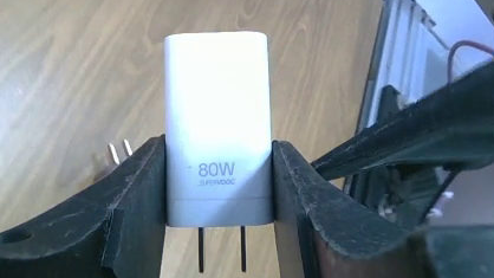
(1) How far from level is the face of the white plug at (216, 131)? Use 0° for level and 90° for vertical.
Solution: 39°
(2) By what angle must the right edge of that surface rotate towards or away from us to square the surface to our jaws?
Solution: turn it towards us by 2°
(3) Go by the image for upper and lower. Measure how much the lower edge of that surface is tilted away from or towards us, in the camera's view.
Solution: towards by 4°
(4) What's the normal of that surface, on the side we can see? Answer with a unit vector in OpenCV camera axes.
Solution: (0.04, -0.06, -1.00)
